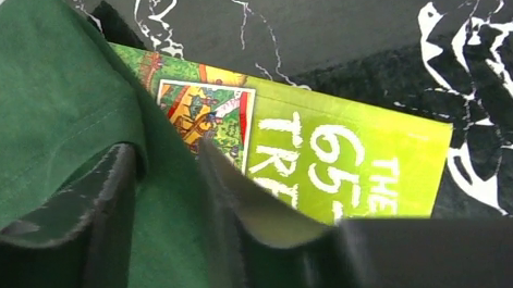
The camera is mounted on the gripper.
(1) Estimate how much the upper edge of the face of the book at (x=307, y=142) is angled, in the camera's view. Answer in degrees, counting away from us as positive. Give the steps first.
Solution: Normal (right, down, forward): [-0.14, 0.02, -0.99]
Result: -1
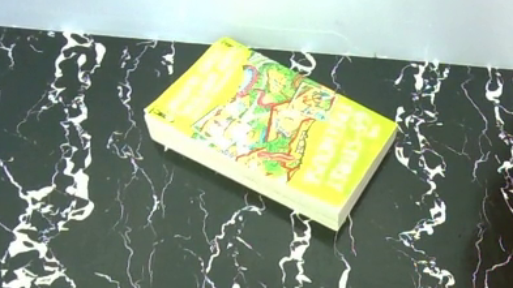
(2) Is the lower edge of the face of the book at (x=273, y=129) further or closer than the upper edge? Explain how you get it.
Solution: Normal (right, down, forward): [-0.03, -0.66, -0.75]
Result: closer
